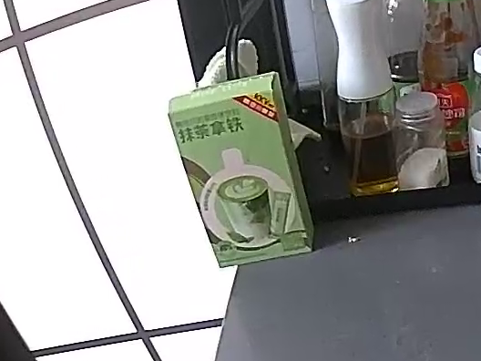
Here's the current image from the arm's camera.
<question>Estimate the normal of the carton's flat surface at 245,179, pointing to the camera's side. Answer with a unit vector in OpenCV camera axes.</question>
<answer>(-0.14, 0.53, -0.84)</answer>
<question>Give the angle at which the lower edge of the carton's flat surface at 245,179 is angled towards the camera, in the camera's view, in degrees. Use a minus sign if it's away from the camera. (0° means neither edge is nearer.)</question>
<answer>-32</answer>
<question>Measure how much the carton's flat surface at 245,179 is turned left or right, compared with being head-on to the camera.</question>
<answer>9° left</answer>
